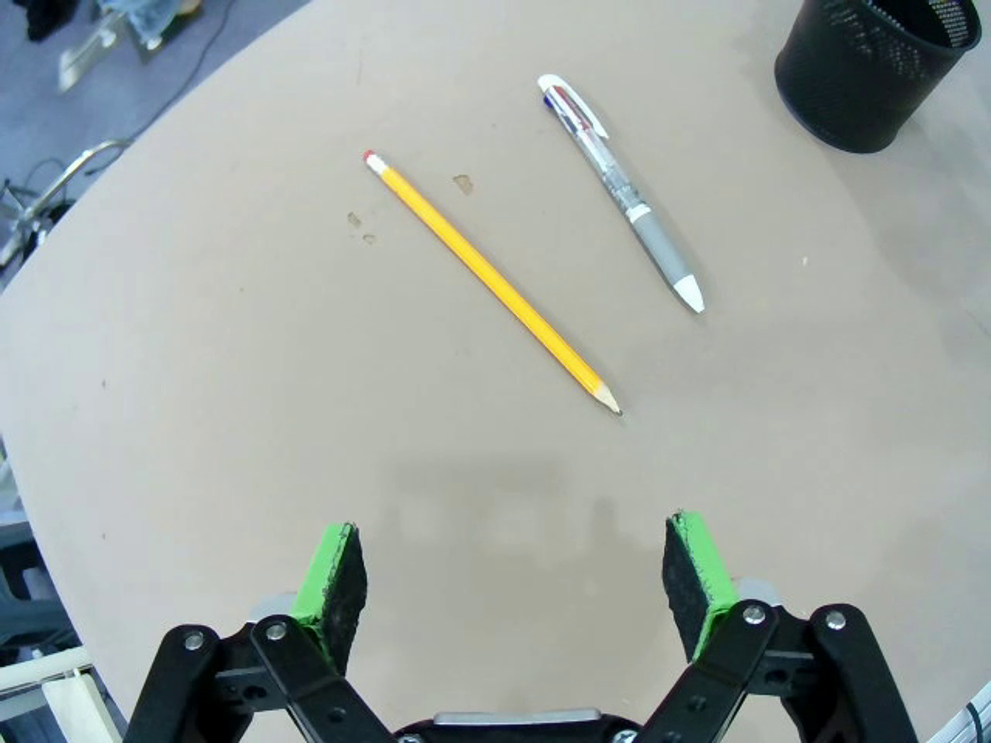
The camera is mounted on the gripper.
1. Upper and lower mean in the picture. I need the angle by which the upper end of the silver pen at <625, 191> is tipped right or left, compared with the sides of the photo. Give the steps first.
Ends: upper <545, 73>; lower <697, 313>
Result: left by 32 deg
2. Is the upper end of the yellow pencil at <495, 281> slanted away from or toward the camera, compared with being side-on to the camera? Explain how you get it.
Ends: upper <365, 152>; lower <621, 413>
Axis, lower to upper (right, down, forward): x=-0.66, y=-0.72, z=0.21
Result: away
